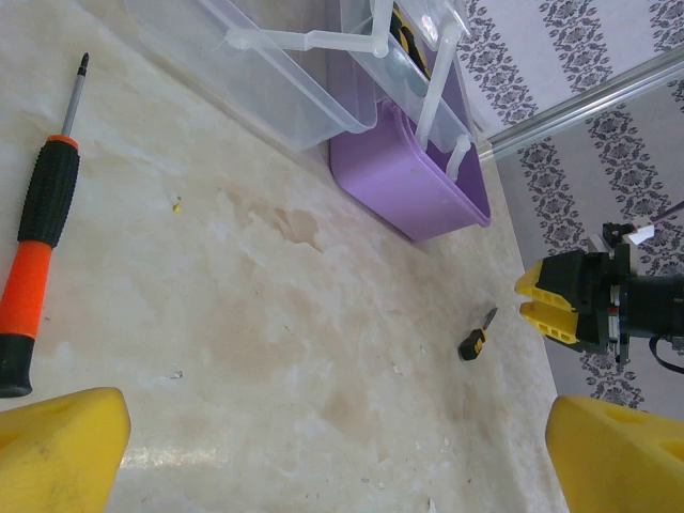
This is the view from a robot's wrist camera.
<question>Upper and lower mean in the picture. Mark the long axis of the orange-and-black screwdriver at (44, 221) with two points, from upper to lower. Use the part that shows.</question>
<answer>(84, 52) and (3, 396)</answer>
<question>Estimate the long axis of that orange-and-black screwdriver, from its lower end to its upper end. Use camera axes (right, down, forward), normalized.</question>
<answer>(-0.13, -0.88, 0.46)</answer>
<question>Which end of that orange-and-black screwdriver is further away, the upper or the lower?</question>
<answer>the upper end</answer>
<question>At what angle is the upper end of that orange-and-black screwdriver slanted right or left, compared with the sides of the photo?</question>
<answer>right by 13 degrees</answer>
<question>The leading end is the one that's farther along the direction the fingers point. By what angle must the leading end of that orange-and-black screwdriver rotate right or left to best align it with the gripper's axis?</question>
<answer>turn it right by 9 degrees</answer>
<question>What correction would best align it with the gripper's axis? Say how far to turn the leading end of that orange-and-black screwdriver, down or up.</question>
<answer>turn it down by 37 degrees</answer>
